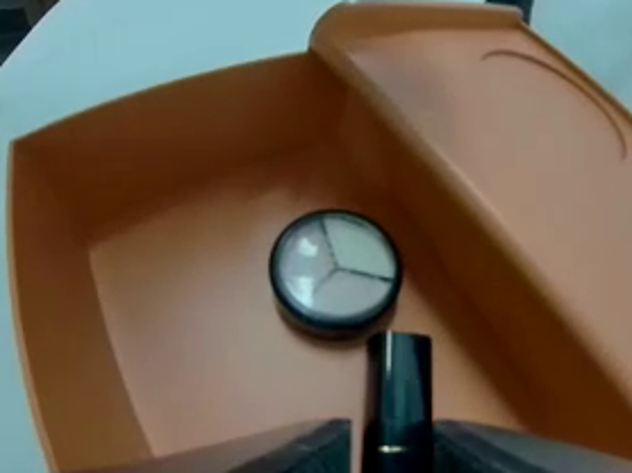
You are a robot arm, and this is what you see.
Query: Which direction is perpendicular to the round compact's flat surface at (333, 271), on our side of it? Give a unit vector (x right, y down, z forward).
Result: [0.05, -0.49, -0.87]
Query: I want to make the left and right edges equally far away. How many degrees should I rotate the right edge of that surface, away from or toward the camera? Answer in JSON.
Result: {"turn": "toward", "degrees": 6}
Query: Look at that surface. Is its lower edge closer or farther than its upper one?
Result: Closer.
